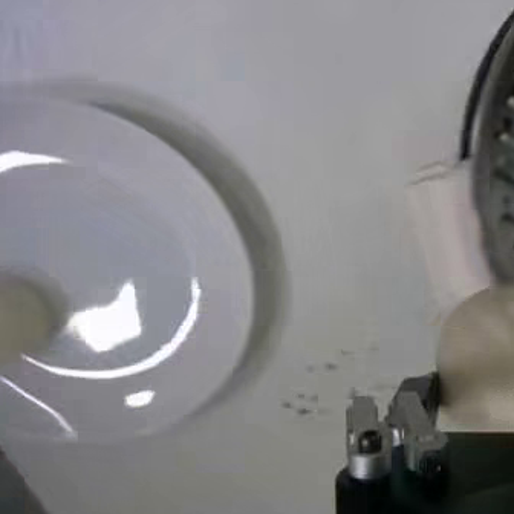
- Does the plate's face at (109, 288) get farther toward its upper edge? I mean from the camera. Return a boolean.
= False
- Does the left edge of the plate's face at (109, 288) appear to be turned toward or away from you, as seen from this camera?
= Away from me.
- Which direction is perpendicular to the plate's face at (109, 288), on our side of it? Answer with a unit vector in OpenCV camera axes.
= (-0.29, 0.23, -0.93)
